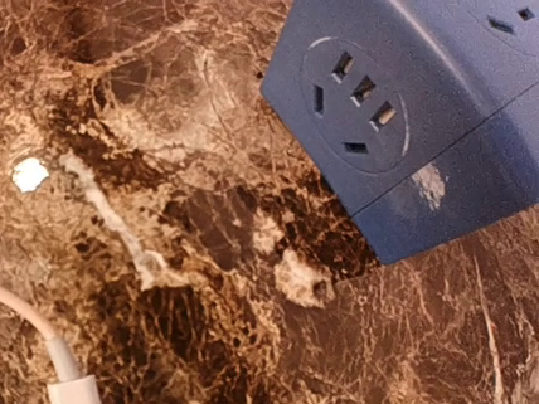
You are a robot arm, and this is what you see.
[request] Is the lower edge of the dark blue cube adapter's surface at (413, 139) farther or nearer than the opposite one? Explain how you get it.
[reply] Normal (right, down, forward): x=-0.78, y=0.46, z=-0.41
Result: Farther.
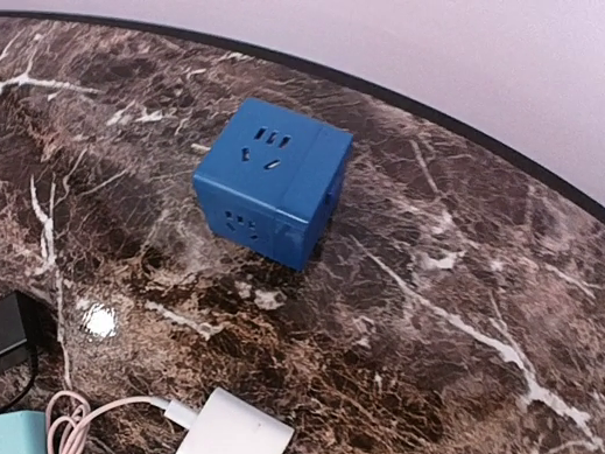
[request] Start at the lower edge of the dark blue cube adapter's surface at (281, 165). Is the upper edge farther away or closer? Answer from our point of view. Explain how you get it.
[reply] Normal (right, down, forward): x=0.05, y=-0.42, z=-0.91
Result: Farther away.
